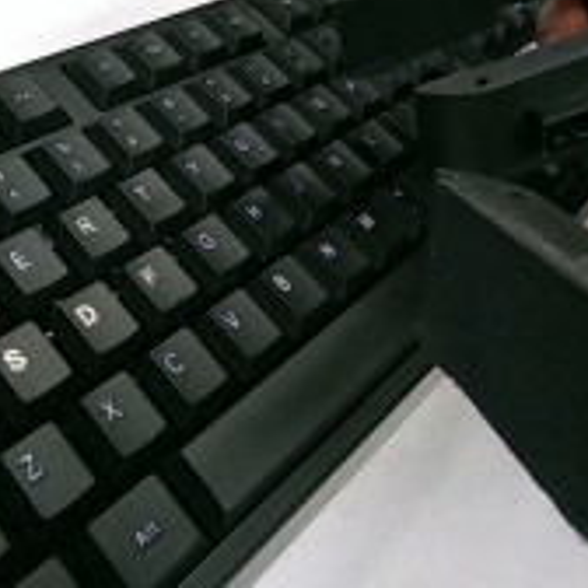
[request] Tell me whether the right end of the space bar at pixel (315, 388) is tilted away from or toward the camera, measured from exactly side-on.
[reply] Away from the camera.
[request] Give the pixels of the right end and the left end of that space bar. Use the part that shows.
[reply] (437, 267) and (191, 509)
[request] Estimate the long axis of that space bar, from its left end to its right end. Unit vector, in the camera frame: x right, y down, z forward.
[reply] (0.57, -0.47, 0.68)
